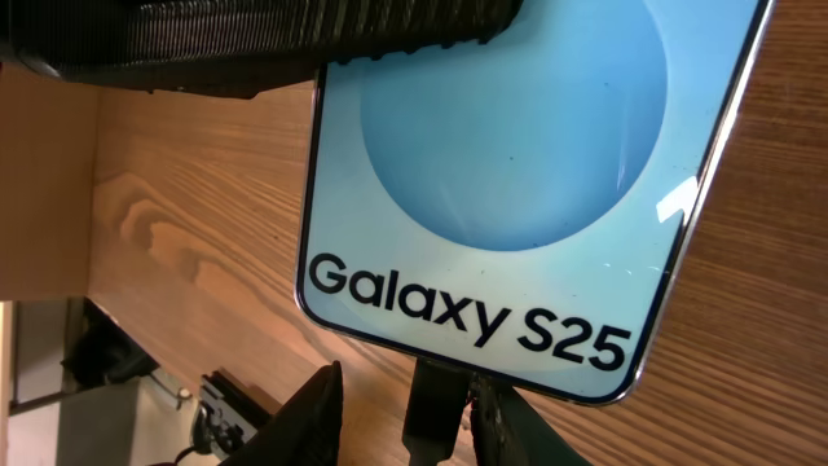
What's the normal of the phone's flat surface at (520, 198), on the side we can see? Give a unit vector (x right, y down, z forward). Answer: x=-0.28, y=0.15, z=-0.95
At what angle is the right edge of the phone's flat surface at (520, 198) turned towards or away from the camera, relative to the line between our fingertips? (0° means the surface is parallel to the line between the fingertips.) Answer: 17° towards the camera
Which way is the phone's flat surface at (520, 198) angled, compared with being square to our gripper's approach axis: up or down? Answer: up
